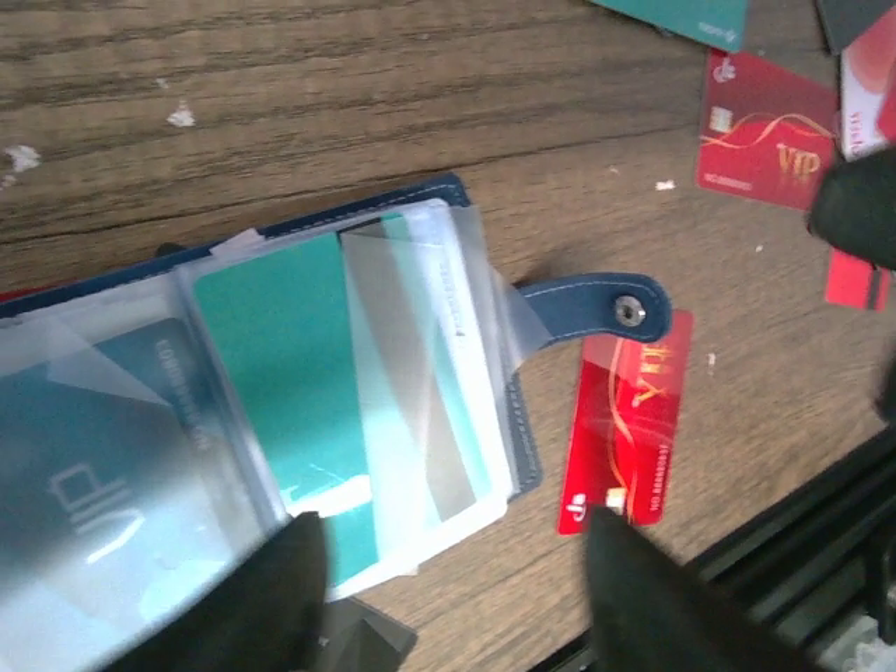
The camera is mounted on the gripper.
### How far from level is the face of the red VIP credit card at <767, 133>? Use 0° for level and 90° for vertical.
0 degrees.

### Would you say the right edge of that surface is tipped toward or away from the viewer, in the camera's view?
Away from the viewer.

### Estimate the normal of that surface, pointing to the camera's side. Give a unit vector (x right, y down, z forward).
[0.45, 0.12, -0.89]

